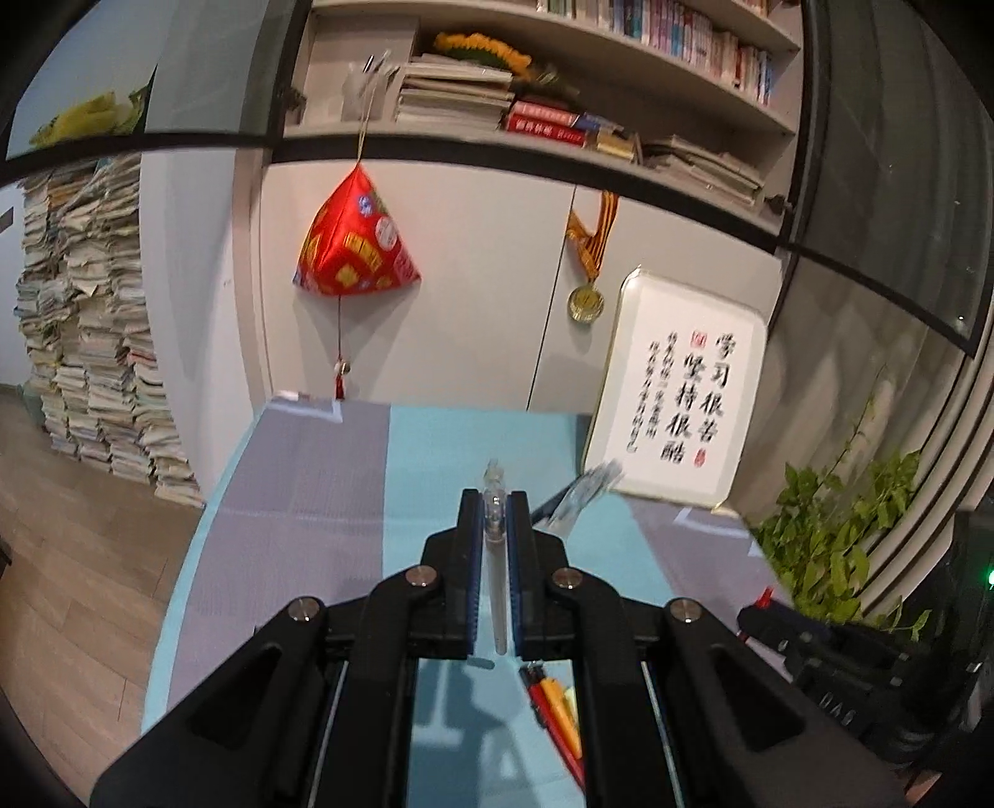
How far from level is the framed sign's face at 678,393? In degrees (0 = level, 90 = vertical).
65°

